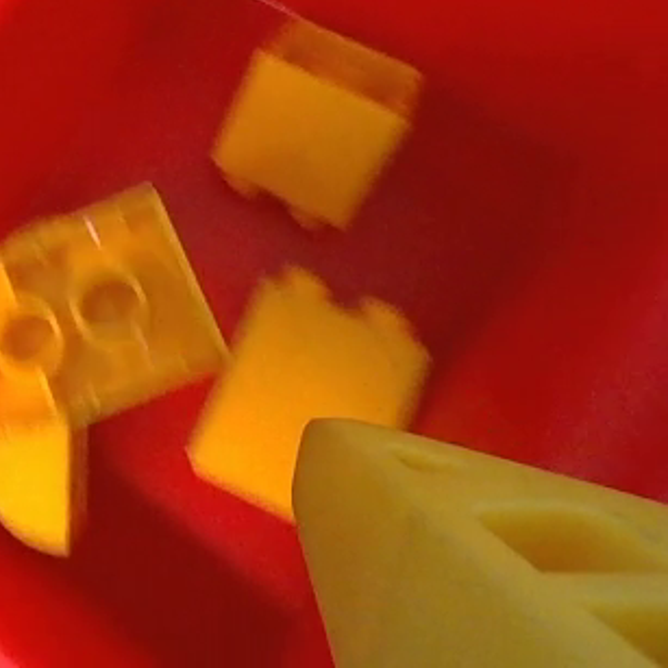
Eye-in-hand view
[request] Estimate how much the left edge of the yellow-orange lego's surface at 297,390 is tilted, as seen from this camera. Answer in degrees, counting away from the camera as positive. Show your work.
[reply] Normal (right, down, forward): [0.14, -0.07, -0.99]
Result: -6
